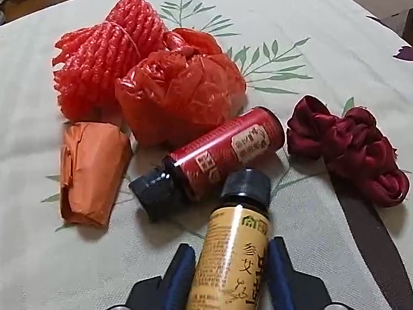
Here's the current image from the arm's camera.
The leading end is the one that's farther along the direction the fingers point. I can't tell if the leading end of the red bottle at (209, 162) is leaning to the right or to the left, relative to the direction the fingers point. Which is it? To the right.
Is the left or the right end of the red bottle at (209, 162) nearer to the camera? The left end.
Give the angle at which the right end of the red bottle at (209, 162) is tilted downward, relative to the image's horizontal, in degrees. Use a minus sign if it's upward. -35
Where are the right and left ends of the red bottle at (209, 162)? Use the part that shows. (276, 116) and (143, 208)
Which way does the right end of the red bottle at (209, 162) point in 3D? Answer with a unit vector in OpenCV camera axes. (0.79, -0.54, 0.27)
